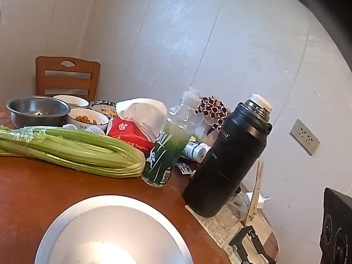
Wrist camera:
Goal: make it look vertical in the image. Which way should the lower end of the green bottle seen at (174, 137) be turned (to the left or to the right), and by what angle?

Turn it to the right by 26 degrees.

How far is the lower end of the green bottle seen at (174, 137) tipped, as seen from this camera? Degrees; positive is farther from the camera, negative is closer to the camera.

13

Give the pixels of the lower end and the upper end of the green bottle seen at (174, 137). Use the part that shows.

(149, 184) and (196, 90)

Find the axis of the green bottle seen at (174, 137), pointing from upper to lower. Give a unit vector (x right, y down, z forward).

[-0.45, 0.87, 0.18]

